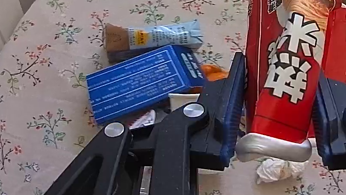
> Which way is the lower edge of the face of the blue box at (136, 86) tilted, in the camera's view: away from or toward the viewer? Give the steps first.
Normal (right, down, forward): x=-0.02, y=-0.36, z=-0.93
Result: Toward the viewer.
